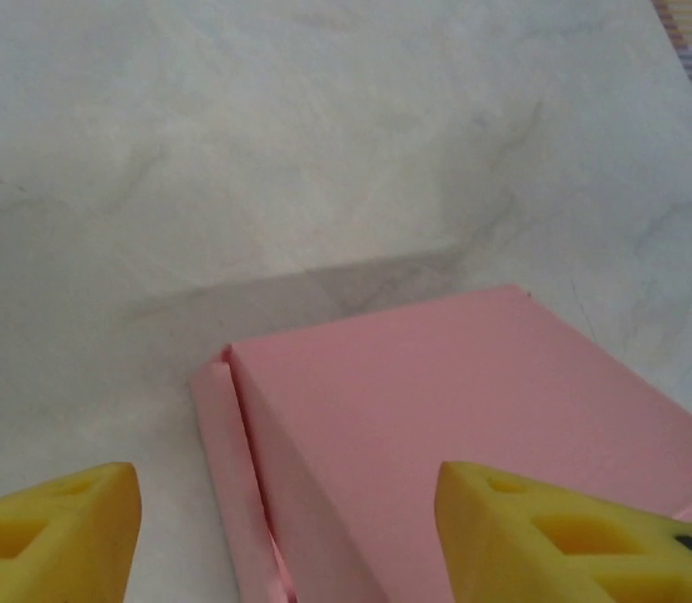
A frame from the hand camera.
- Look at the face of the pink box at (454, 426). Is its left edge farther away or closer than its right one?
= closer
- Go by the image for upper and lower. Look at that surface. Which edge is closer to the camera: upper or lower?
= lower
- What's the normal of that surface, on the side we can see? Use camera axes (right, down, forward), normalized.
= (0.28, -0.78, -0.57)
